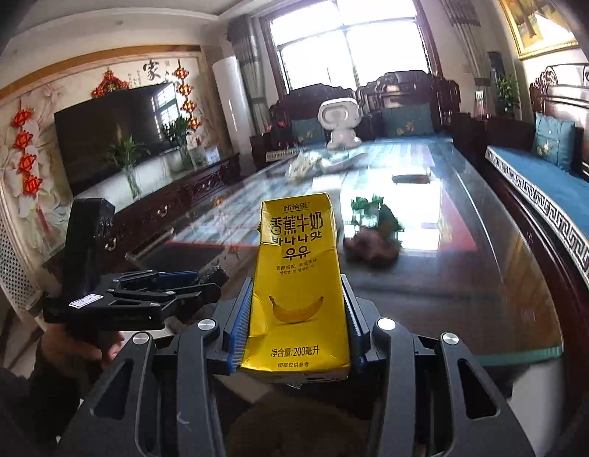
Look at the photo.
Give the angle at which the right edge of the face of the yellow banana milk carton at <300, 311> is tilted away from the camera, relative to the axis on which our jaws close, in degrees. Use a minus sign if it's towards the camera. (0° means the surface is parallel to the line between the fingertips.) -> -15
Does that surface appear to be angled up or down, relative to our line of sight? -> Up.
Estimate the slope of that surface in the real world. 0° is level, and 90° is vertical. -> 15 degrees.
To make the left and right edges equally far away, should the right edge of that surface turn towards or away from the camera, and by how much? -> Turn it 14 degrees away from the camera.
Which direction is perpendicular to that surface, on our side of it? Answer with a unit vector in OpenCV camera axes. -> x=-0.24, y=-0.70, z=-0.67
